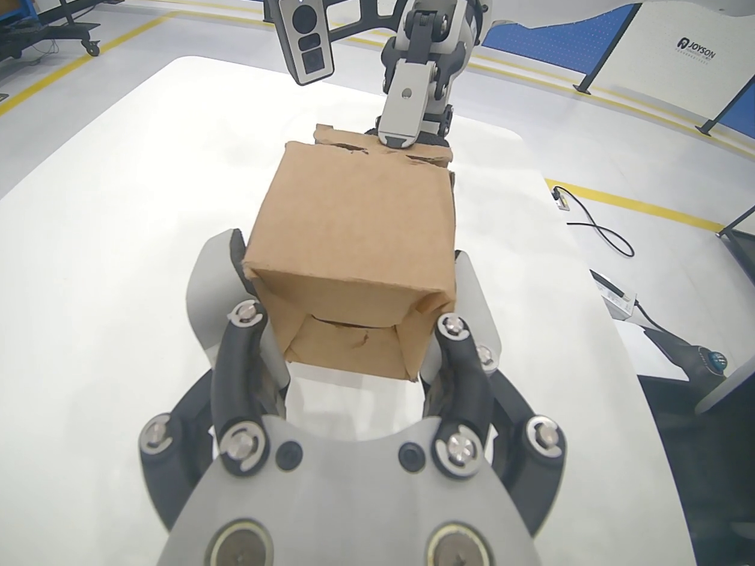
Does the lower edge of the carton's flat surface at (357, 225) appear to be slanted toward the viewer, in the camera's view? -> yes
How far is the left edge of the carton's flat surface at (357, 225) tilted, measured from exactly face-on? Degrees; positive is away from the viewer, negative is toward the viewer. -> -3
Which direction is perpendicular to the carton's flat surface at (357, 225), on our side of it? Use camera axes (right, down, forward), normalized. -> [0.11, -0.45, -0.89]
